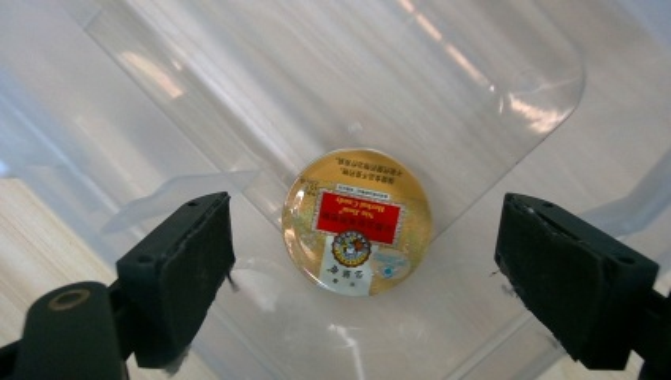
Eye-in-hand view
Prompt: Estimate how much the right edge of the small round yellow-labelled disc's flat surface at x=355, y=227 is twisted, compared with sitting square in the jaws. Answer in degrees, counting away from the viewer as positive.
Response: -7

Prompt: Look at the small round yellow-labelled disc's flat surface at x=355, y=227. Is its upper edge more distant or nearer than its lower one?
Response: Nearer

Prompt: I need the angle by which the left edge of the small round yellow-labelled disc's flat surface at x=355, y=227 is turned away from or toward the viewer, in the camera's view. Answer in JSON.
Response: {"direction": "away", "degrees": 3}

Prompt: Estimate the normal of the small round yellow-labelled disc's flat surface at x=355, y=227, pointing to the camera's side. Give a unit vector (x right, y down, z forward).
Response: x=-0.11, y=0.09, z=-0.99

